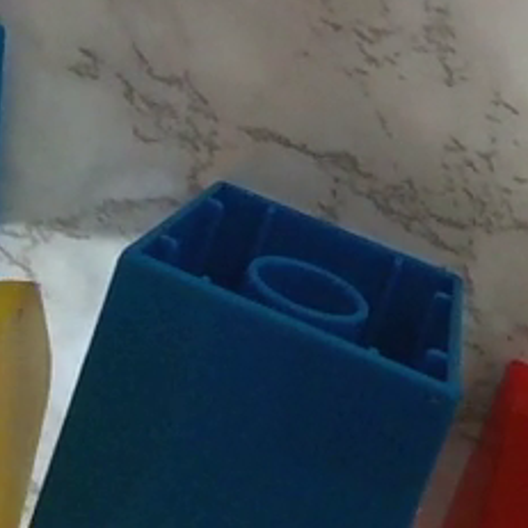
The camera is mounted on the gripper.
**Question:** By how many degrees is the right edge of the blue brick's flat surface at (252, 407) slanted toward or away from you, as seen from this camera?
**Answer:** 15° toward

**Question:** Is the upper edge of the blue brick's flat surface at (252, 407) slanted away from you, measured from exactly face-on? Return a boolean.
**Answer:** False

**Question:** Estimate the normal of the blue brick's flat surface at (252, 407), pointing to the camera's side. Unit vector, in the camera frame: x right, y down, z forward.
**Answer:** x=-0.23, y=0.27, z=-0.93

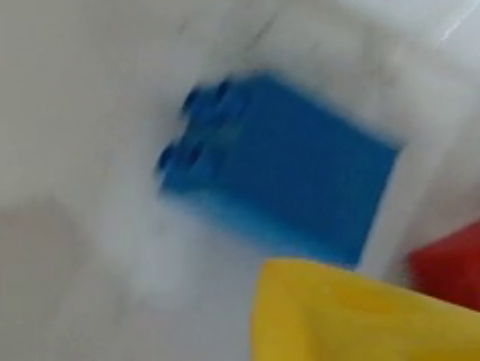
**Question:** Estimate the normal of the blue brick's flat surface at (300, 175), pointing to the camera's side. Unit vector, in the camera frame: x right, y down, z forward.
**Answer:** x=0.45, y=-0.02, z=-0.89

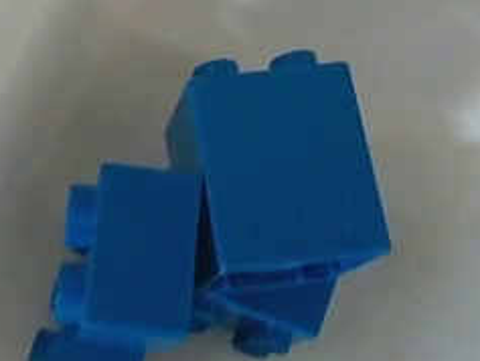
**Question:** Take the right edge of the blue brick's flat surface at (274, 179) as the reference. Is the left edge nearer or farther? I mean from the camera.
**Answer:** Nearer

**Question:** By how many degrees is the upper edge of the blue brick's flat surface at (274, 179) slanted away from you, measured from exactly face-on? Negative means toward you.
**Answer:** 17

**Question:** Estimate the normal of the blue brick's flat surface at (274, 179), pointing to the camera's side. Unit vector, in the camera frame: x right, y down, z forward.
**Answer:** x=0.22, y=-0.28, z=-0.93

